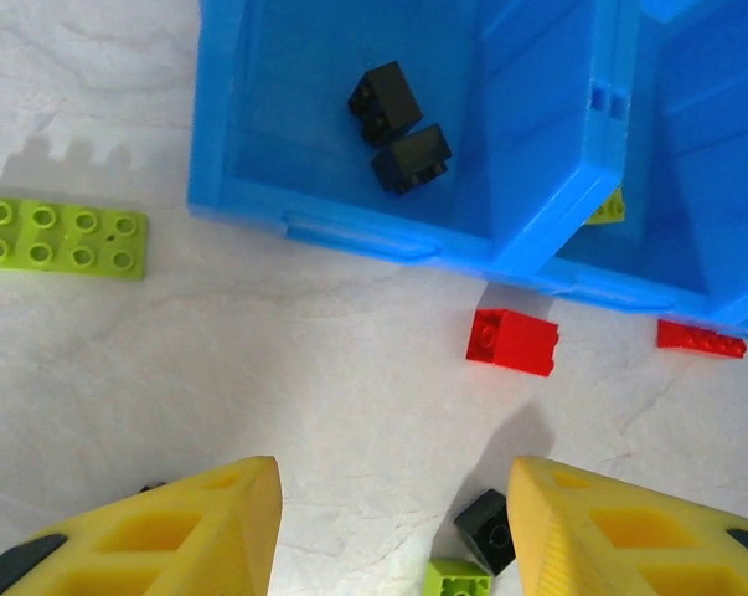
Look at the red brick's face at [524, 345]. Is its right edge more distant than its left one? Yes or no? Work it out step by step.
Normal (right, down, forward): (0.30, -0.02, -0.95)
Result: yes

